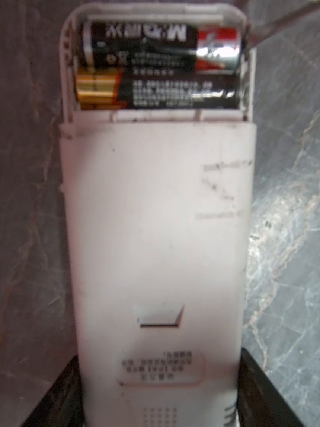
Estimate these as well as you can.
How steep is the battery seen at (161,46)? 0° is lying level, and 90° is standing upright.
3°.
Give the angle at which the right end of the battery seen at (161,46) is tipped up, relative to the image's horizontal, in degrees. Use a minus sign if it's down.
-2
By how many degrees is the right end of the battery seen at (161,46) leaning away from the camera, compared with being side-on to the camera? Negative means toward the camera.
2
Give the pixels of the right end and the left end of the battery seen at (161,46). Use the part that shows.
(241,49) and (79,44)
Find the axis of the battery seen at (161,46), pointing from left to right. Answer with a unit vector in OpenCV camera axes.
[1.00, 0.00, 0.05]
